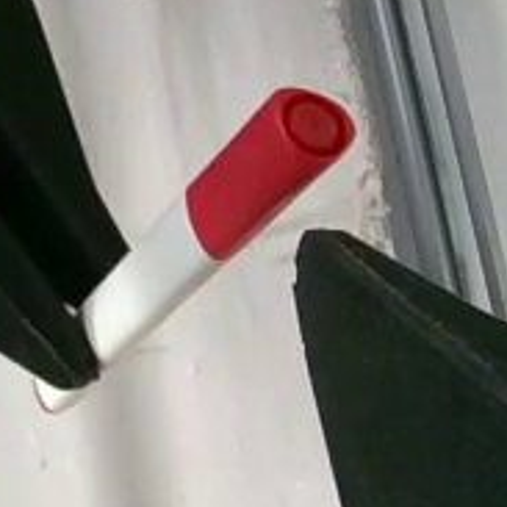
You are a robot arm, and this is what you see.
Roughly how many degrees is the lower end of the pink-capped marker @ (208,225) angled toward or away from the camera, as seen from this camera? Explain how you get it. Ends: lower (84,352); upper (332,97)
Axis, upper to lower (right, down, forward): (-0.45, 0.41, 0.80)
Result: 55° away
